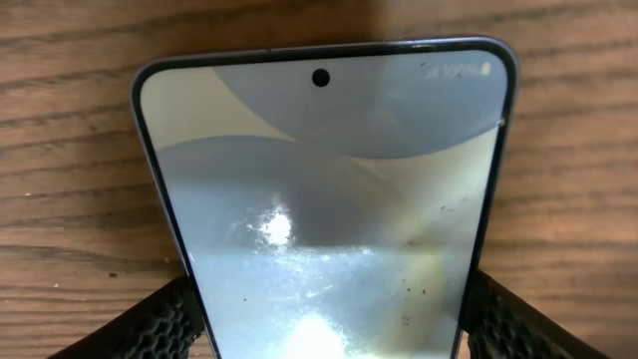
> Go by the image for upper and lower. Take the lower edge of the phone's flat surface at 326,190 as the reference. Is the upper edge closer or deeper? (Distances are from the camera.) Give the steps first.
Normal (right, down, forward): [-0.01, 0.44, -0.90]
Result: Closer
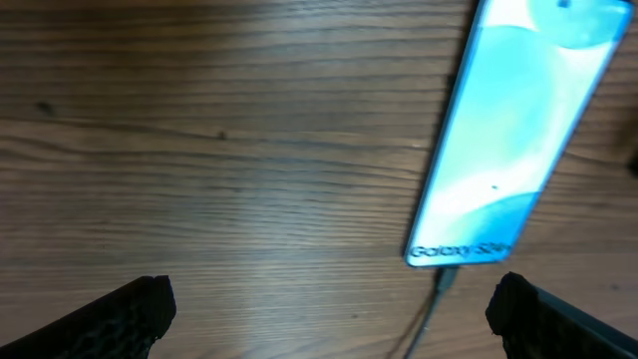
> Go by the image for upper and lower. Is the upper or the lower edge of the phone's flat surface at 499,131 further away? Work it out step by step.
Normal (right, down, forward): [0.14, 0.51, -0.85]
Result: Lower
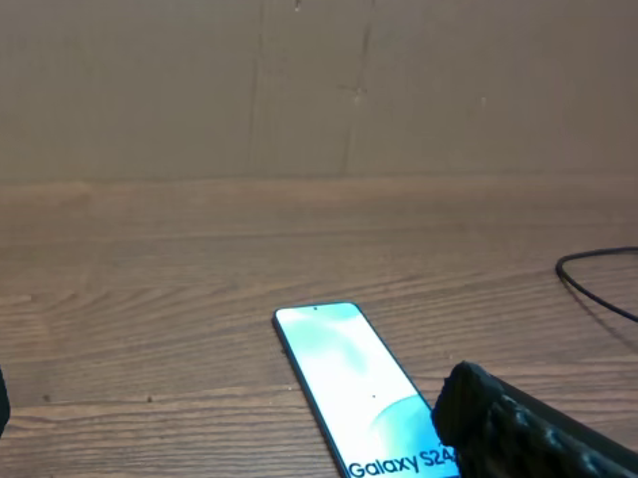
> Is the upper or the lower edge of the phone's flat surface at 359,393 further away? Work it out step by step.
Normal (right, down, forward): [0.13, -0.85, -0.50]
Result: Upper
